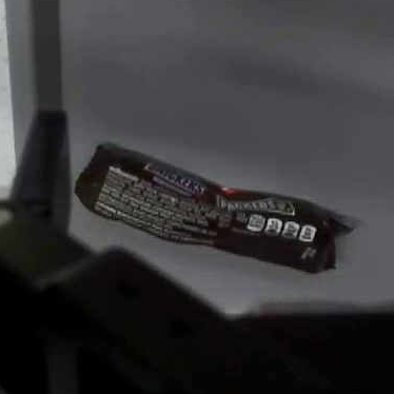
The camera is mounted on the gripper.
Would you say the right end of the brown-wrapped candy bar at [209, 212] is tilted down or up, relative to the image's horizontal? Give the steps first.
Ends: right [348, 254]; left [78, 173]
Result: Down
